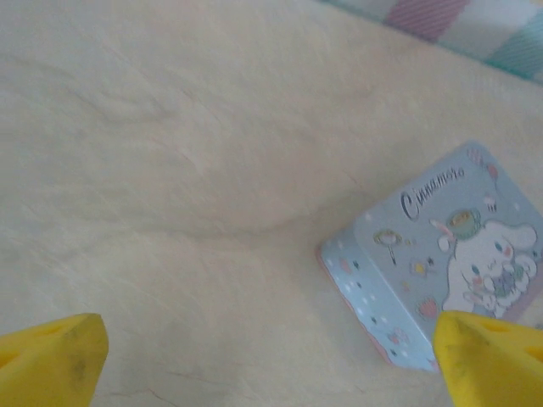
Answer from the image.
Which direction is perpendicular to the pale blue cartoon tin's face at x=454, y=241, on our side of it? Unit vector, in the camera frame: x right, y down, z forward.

[0.27, -0.35, -0.90]

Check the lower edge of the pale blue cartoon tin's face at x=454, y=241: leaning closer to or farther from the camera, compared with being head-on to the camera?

Closer

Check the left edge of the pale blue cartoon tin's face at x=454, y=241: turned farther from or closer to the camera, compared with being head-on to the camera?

Closer

